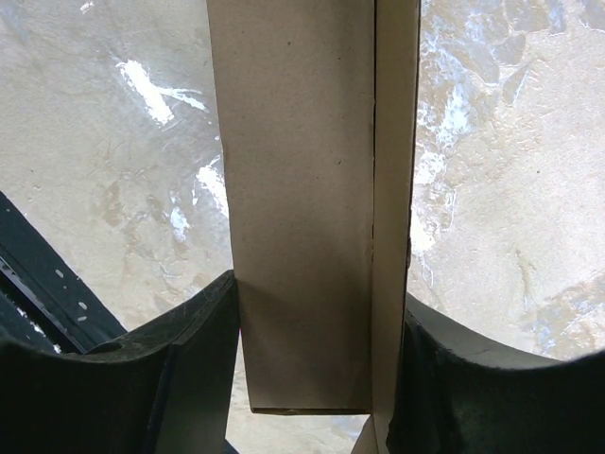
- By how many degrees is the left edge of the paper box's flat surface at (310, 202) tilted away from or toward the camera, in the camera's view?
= away from the camera by 4 degrees
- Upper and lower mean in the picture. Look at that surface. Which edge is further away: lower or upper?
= the lower edge
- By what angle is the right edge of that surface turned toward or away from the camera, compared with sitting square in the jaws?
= toward the camera by 4 degrees
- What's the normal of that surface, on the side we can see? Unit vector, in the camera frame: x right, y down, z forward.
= x=-0.09, y=0.27, z=-0.96
